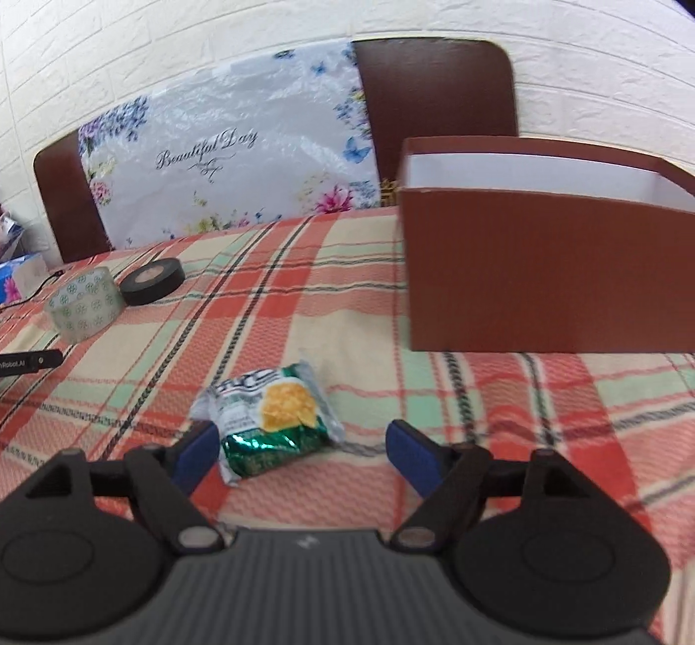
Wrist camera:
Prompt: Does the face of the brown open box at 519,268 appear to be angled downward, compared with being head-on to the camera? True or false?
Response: True.

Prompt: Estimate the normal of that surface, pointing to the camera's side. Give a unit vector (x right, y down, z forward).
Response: [-0.19, 0.62, -0.76]

